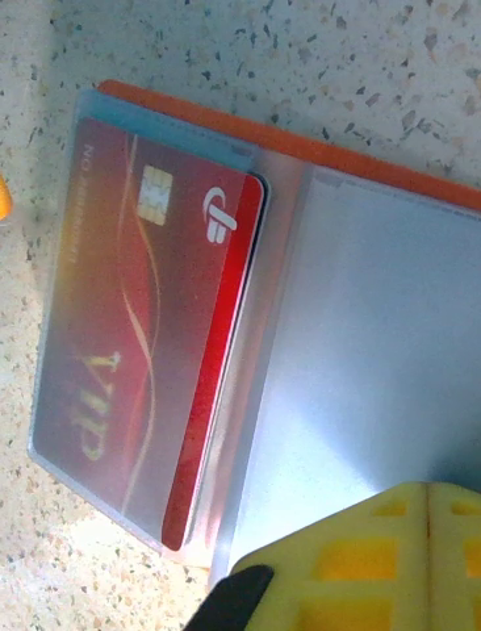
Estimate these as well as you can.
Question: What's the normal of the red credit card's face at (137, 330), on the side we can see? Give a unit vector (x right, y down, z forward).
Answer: x=-0.69, y=0.07, z=-0.72

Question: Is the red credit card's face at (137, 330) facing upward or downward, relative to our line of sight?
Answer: Down.

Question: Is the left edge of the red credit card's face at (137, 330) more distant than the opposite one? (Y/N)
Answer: Y

